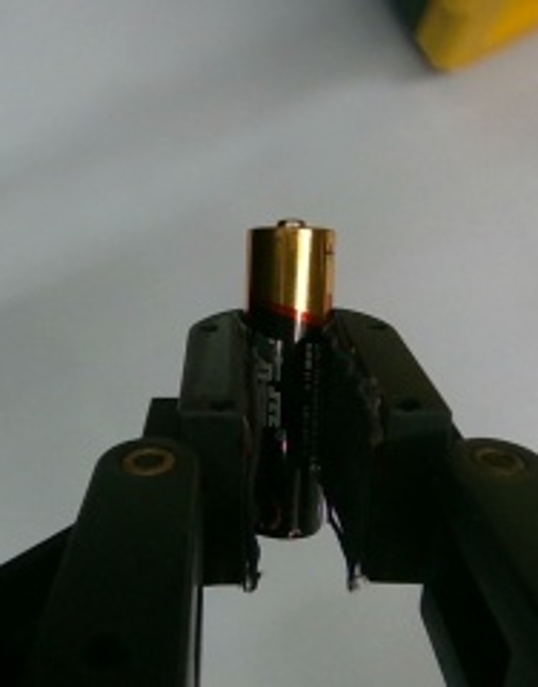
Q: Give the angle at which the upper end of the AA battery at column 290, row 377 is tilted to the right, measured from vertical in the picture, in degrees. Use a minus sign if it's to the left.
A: 1
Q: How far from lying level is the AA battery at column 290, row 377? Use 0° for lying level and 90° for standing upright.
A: 8°
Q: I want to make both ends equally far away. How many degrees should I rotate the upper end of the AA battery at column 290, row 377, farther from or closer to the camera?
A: turn it 7° farther from the camera
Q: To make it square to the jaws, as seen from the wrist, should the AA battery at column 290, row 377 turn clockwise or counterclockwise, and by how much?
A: 0°
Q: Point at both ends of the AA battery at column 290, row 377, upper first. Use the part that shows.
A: column 292, row 221 and column 287, row 537
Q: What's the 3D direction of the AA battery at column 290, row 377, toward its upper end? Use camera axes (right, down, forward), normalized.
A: [0.01, -1.00, -0.07]
